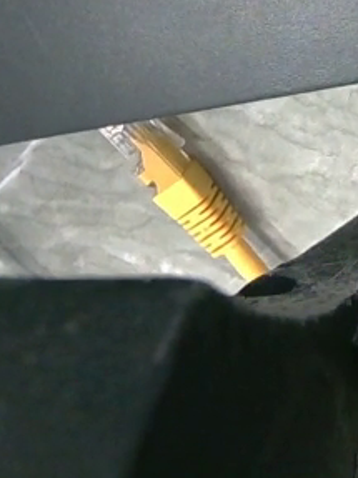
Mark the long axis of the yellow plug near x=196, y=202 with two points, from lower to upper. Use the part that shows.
x=259, y=277 and x=131, y=125

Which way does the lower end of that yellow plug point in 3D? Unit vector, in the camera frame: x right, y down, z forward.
(0.60, 0.71, 0.36)

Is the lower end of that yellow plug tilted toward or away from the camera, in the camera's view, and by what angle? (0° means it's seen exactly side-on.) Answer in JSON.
{"direction": "away", "degrees": 20}

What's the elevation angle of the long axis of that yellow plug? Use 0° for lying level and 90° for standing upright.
5 degrees

